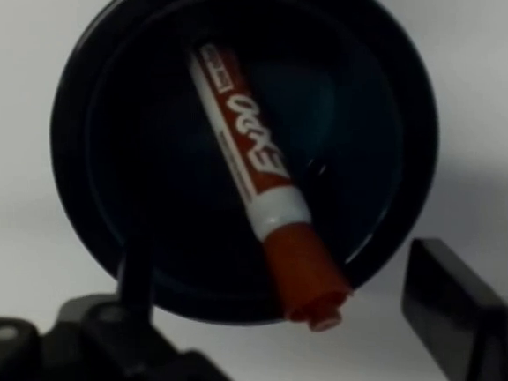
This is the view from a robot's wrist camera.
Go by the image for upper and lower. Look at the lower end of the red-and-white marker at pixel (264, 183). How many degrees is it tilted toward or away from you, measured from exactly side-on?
31 deg toward
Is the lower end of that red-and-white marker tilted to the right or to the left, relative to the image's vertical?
right
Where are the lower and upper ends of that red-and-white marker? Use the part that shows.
(328, 328) and (201, 42)
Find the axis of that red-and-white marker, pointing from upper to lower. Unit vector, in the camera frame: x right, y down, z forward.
[0.34, 0.81, -0.48]
